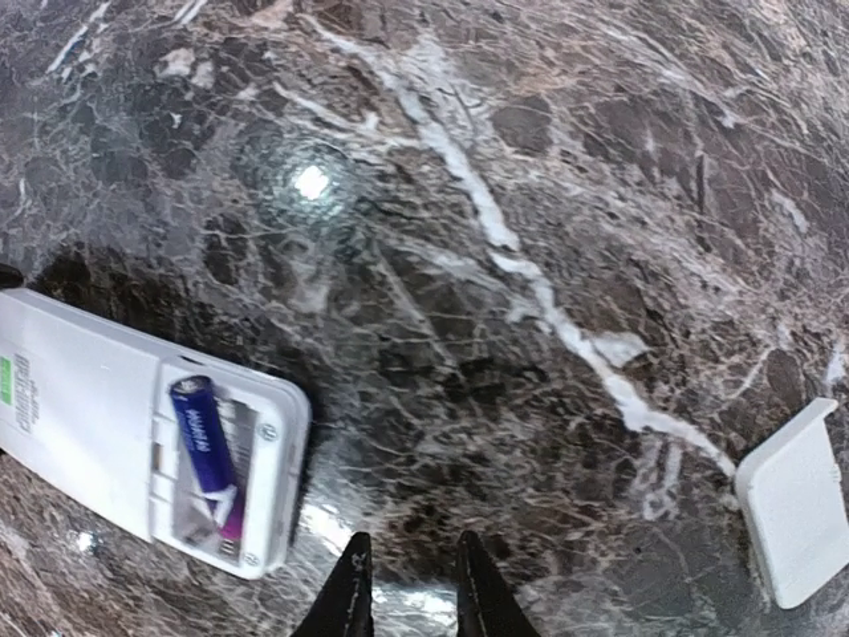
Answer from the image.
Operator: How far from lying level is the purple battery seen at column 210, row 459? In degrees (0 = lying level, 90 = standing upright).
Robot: 15 deg.
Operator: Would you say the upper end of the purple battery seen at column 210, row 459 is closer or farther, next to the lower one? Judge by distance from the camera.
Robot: Closer.
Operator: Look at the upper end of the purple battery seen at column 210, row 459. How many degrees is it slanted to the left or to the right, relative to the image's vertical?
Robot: 17 deg to the left.
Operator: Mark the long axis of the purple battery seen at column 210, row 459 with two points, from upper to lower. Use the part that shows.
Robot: column 188, row 377 and column 238, row 539
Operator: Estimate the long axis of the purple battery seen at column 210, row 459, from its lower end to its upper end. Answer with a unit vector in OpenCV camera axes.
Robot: [-0.10, -0.97, -0.22]
